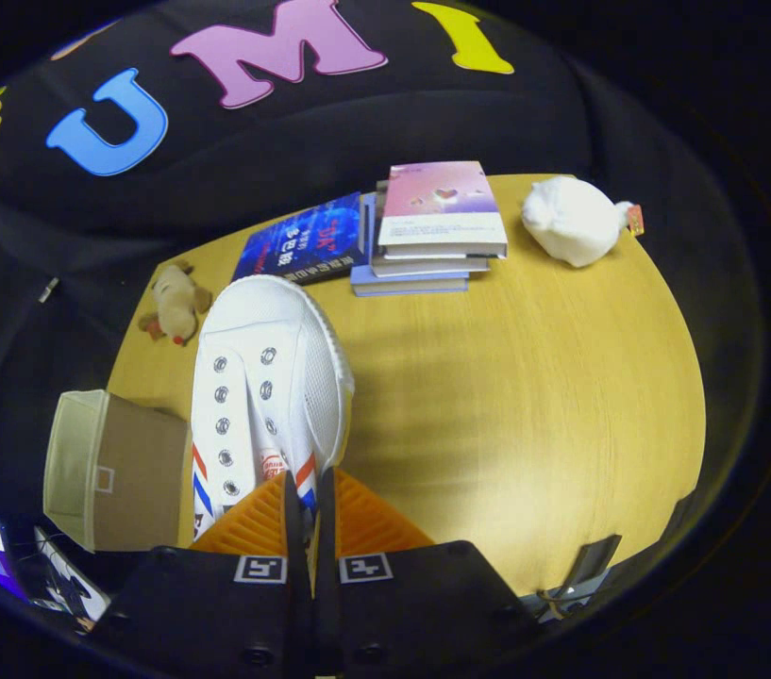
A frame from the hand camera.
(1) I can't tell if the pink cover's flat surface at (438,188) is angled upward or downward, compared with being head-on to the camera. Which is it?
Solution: upward
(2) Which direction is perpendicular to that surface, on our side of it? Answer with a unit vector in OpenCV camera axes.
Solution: [-0.18, -0.46, -0.87]
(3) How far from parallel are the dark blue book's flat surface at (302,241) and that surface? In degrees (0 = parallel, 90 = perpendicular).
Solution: 12°
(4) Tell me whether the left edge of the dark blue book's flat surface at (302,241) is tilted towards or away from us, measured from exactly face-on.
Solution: away from us
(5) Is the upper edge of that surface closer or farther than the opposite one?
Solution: farther
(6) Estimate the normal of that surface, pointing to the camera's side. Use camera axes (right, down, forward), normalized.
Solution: [-0.38, -0.45, -0.81]
